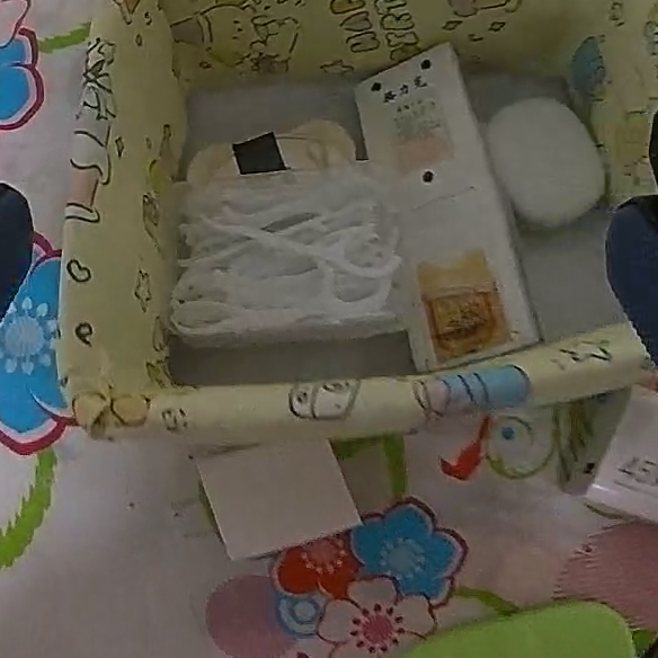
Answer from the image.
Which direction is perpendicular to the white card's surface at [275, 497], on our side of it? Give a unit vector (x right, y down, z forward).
(-0.01, -0.17, -0.98)
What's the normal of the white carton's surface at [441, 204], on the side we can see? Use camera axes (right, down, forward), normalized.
(-0.52, -0.04, -0.86)
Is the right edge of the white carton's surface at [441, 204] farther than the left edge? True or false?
false
